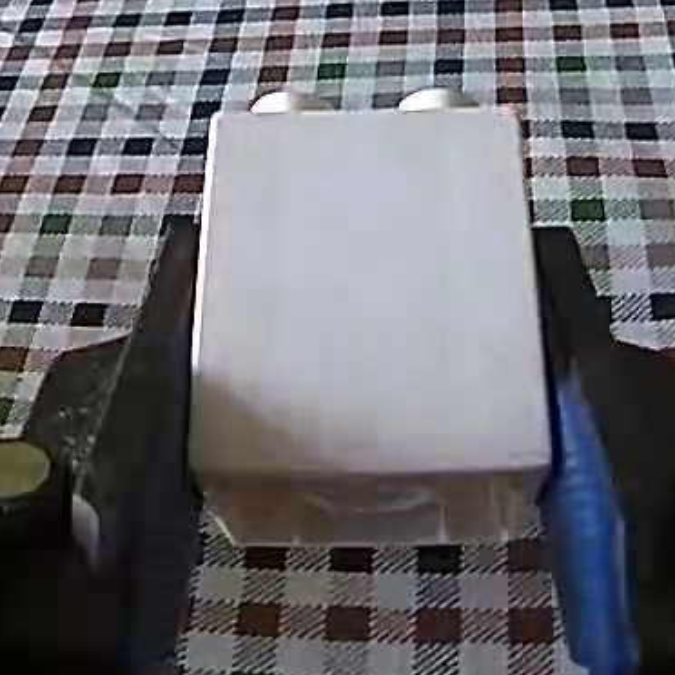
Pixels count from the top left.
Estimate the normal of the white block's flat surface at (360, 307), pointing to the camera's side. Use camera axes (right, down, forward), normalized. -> [-0.03, -0.36, -0.93]
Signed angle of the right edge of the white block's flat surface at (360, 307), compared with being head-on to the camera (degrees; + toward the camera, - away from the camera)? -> 1
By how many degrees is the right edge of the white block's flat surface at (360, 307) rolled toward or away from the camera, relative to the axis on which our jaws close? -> Toward by 1°
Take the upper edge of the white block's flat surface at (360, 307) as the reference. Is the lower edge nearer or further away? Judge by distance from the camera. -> Nearer
